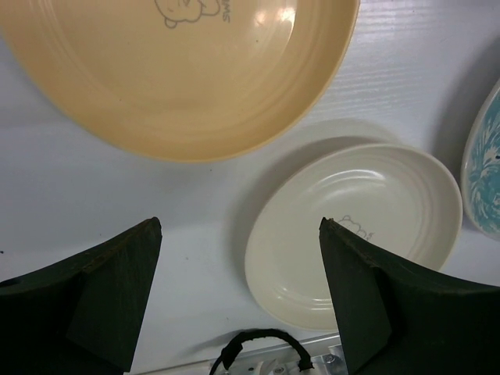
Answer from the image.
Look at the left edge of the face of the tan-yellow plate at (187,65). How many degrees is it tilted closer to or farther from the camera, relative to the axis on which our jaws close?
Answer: 9° closer
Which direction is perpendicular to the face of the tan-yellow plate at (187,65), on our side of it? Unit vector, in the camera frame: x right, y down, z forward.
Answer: x=0.16, y=0.44, z=-0.88
